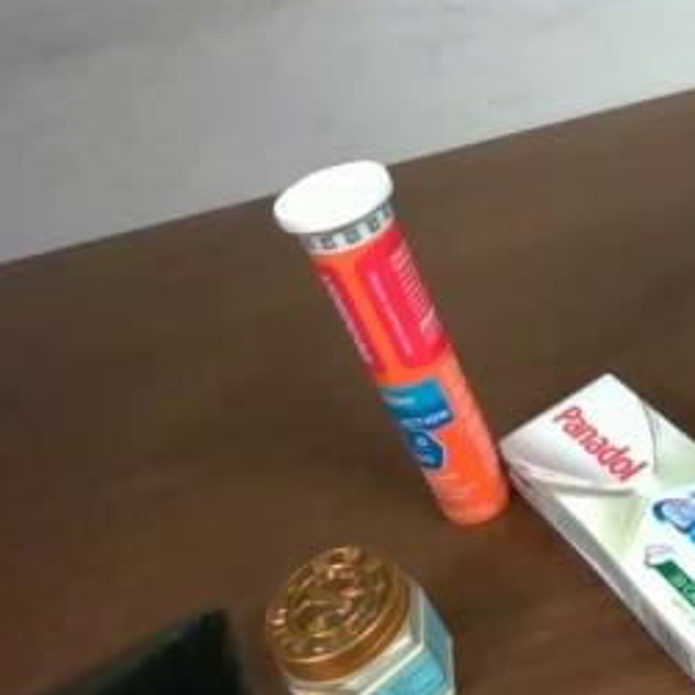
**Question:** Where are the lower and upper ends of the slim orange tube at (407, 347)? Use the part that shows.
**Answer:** (491, 516) and (320, 170)

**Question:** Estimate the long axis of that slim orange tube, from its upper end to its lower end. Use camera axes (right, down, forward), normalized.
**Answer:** (0.38, 0.74, 0.56)

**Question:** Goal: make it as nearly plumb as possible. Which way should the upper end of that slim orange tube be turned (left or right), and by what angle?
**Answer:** turn it right by 1 deg

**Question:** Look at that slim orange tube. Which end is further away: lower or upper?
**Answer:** the lower end

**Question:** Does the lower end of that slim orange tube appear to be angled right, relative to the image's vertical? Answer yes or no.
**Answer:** yes

